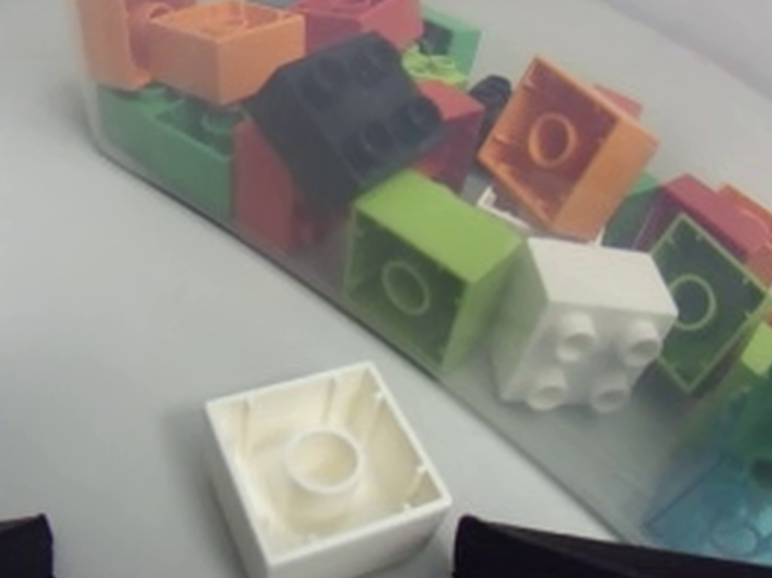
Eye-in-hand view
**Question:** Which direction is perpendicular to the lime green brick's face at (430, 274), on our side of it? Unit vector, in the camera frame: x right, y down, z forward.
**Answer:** (-0.64, 0.51, -0.58)

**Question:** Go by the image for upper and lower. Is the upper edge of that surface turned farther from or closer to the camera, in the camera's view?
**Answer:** Closer.

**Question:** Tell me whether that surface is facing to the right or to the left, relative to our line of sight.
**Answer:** Left.

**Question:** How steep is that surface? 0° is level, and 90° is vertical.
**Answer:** 84 degrees.

